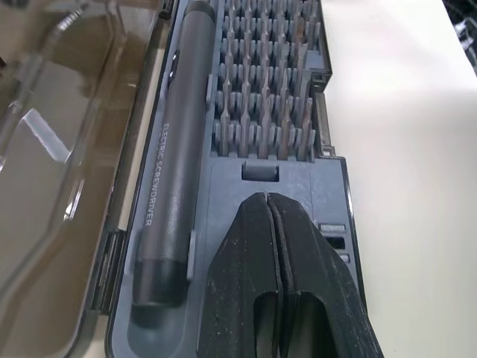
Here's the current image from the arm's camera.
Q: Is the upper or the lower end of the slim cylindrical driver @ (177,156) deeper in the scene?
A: The upper end.
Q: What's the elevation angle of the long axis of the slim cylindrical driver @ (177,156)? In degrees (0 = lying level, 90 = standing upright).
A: 2 deg.
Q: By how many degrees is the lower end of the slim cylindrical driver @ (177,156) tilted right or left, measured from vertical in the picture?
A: 8 deg left.
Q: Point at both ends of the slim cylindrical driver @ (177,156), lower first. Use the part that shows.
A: (155,306) and (200,0)
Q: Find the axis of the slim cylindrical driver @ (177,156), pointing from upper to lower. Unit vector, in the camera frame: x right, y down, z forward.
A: (-0.03, 0.88, -0.47)
